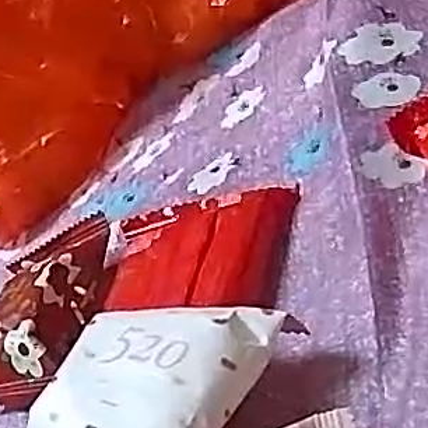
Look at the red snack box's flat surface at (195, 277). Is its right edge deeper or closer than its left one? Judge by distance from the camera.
closer
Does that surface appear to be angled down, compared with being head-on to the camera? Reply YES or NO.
NO
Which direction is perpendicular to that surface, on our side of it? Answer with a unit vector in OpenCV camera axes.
[-0.54, -0.69, -0.48]
